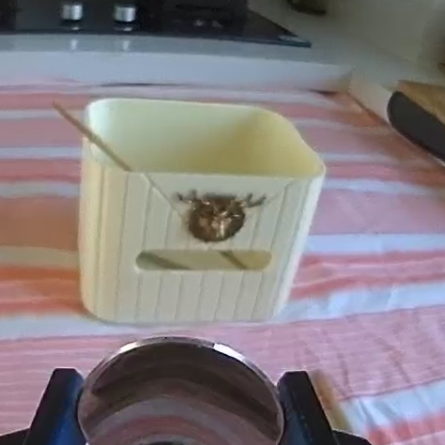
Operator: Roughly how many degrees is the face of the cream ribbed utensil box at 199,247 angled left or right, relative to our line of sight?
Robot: 14° right
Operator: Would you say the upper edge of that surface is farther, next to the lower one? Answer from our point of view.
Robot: no
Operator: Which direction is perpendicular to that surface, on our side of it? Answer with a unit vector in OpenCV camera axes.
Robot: [0.23, 0.55, -0.81]
